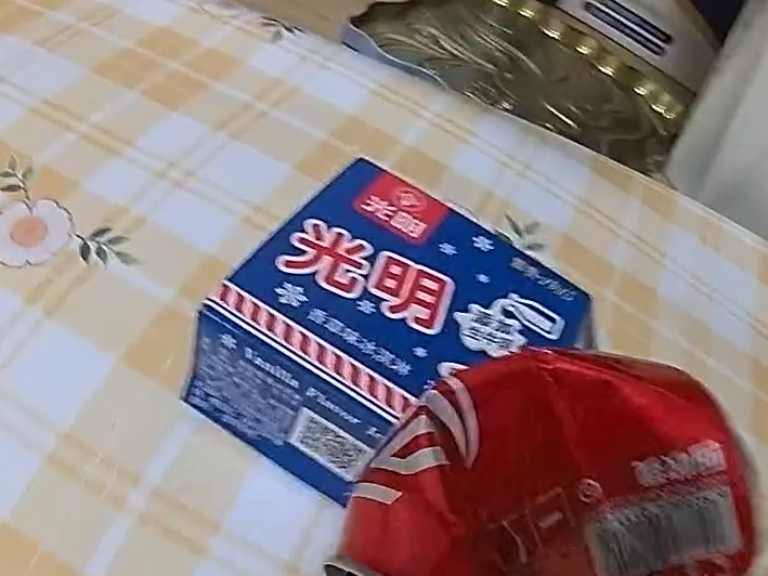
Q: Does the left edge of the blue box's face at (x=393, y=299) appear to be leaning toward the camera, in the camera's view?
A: Yep.
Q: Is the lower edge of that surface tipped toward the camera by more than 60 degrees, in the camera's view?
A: Nope.
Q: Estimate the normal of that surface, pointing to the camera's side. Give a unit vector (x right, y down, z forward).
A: (0.28, -0.62, -0.73)
